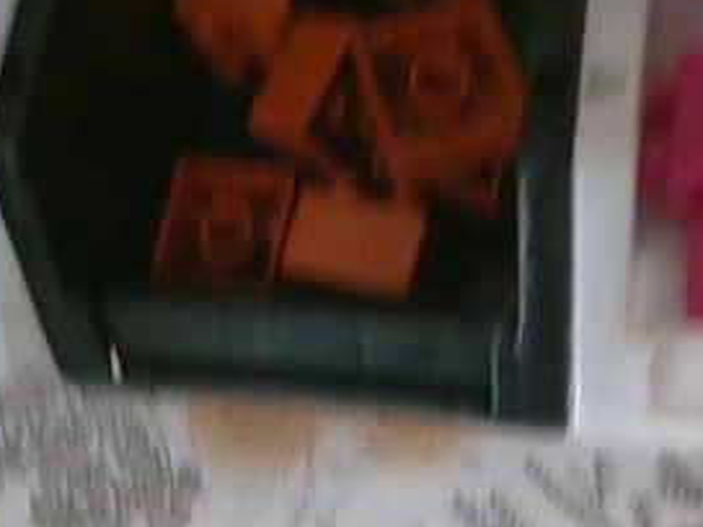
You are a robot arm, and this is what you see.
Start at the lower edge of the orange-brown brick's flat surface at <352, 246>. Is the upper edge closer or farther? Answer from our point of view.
Farther

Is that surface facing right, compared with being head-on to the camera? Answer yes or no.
No

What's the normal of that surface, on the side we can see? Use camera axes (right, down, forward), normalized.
[-0.26, -0.31, -0.91]

